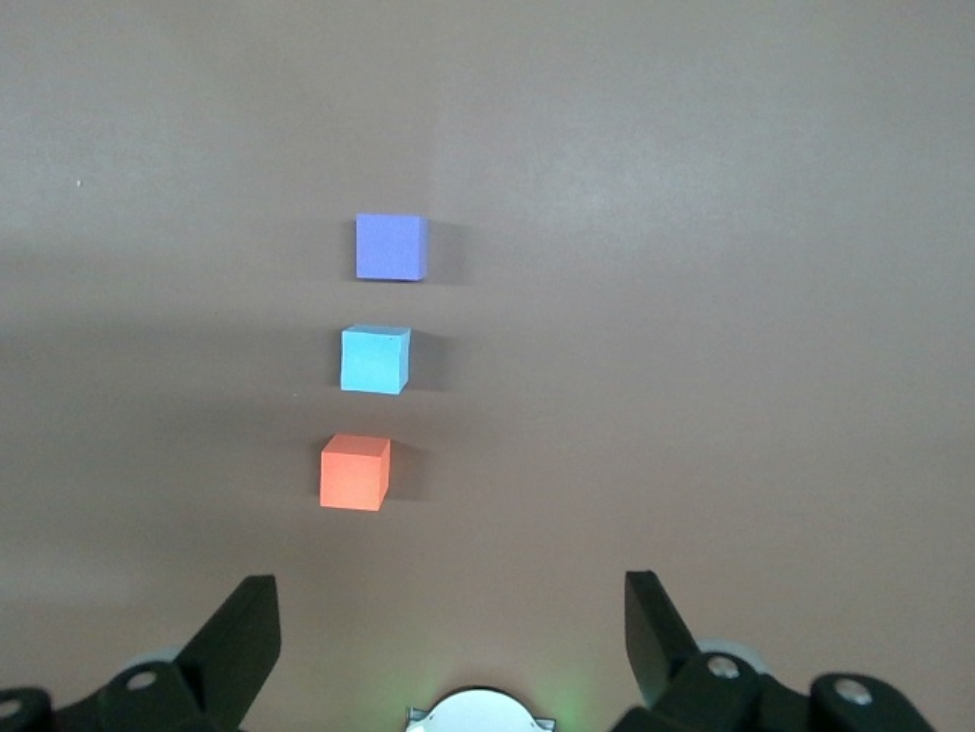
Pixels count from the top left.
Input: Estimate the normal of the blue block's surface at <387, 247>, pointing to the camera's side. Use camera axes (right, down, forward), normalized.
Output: (-0.03, 0.22, -0.98)
